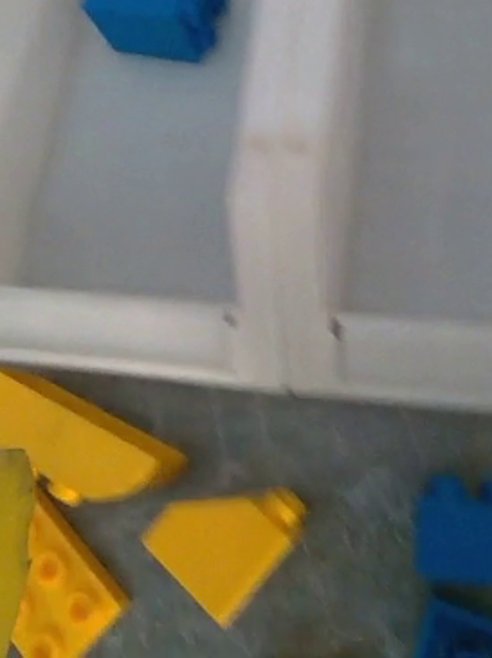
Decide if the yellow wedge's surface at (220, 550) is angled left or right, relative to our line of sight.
left

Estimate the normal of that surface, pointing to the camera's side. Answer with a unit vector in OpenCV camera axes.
(-0.23, -0.14, -0.96)

